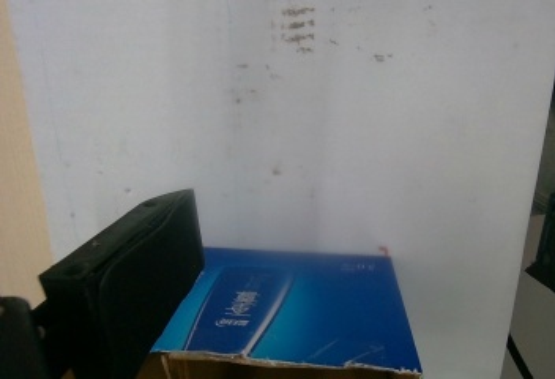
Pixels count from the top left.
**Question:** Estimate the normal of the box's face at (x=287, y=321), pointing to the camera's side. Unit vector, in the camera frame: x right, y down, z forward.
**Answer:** [0.01, -0.97, -0.23]

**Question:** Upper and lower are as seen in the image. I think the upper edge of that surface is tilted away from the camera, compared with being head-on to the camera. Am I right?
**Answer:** yes

